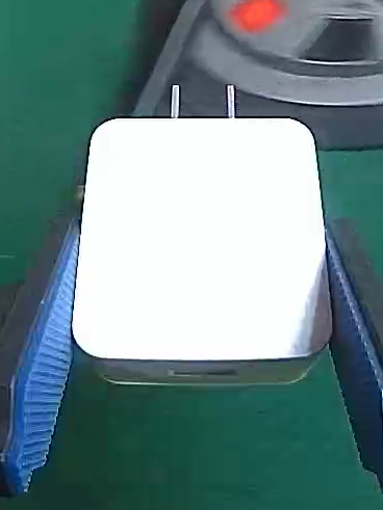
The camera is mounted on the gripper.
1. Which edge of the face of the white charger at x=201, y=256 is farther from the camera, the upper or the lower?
upper
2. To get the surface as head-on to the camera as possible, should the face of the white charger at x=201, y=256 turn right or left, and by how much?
turn it 1° left
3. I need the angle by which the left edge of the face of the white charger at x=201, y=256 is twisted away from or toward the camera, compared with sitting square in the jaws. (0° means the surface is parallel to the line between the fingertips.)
1° toward
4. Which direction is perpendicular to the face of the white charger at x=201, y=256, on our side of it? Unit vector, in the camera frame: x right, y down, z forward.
x=0.01, y=-0.40, z=-0.92
